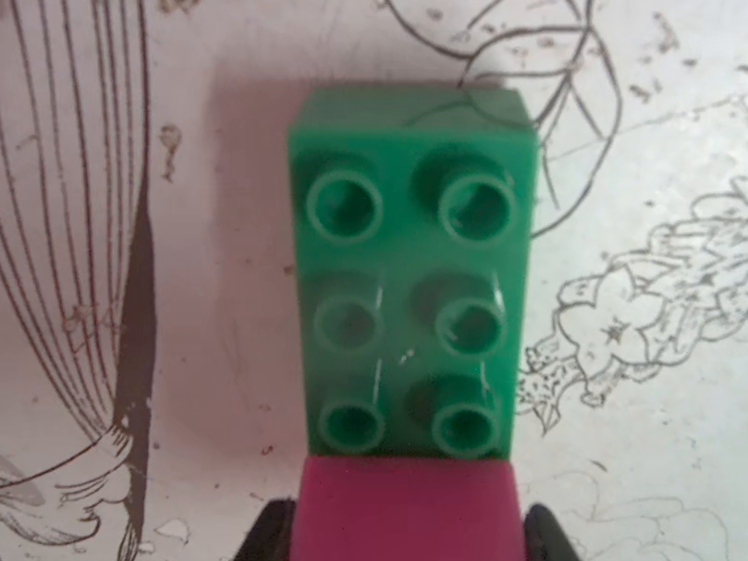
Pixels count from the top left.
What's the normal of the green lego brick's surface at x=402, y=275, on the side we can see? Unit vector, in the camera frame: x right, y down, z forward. x=-0.07, y=0.48, z=-0.88
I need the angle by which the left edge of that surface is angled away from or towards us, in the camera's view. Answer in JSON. {"direction": "away", "degrees": 2}
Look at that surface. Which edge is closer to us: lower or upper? the upper edge
